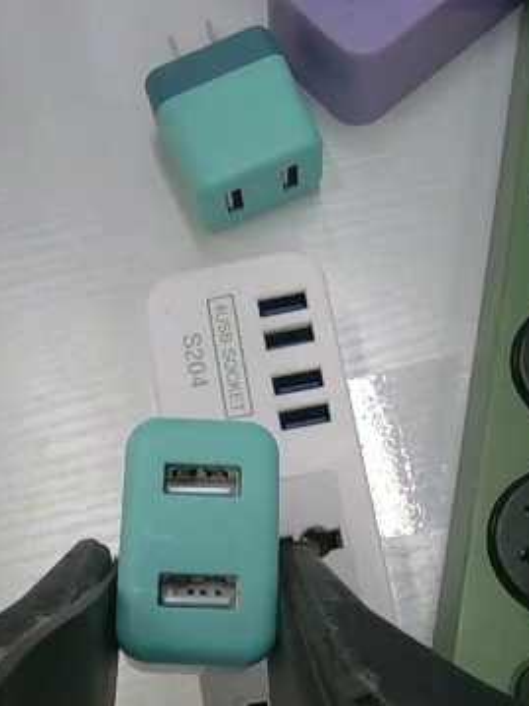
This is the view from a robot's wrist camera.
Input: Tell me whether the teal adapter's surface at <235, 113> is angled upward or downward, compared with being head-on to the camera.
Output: up
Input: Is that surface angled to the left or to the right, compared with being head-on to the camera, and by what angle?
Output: left by 7 deg
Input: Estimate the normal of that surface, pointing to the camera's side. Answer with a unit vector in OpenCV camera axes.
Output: (-0.05, -0.33, -0.94)
